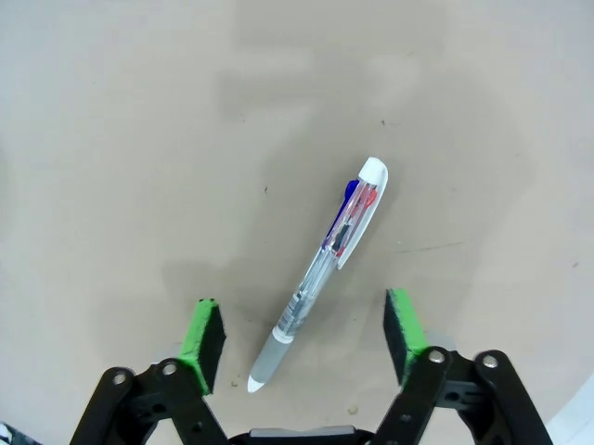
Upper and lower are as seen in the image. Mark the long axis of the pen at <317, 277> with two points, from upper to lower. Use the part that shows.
<382, 161> and <249, 391>
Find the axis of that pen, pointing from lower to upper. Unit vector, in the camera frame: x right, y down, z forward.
x=0.42, y=-0.84, z=-0.35
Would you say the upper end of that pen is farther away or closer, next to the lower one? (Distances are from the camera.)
Closer
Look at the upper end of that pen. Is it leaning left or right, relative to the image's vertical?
Right
